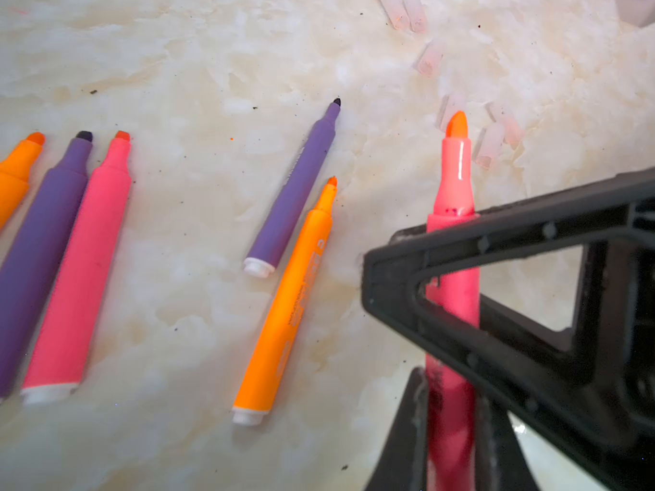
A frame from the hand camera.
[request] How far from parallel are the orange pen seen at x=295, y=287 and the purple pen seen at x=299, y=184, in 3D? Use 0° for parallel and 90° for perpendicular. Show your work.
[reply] Ends: upper x=335, y=177; lower x=246, y=425
Axis, lower to upper (right, down, forward): [0.28, -0.90, 0.32]
Other ends: upper x=340, y=99; lower x=255, y=276
Other axis, lower to upper: [0.33, -0.89, 0.32]
Result: 2°
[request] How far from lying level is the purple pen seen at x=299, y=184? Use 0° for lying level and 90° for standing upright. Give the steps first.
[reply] Ends: upper x=340, y=99; lower x=255, y=276
Axis, lower to upper (right, down, forward): [0.33, -0.89, 0.32]
Up: [-0.02, -0.35, -0.94]
Result: 0°
